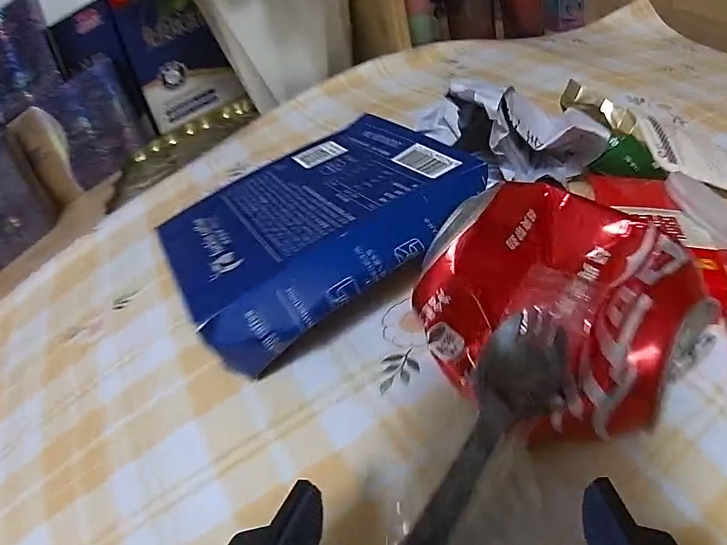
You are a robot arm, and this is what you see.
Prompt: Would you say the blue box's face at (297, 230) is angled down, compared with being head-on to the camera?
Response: no

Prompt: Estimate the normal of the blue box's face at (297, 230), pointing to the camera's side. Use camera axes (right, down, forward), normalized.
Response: (-0.22, -0.76, -0.61)

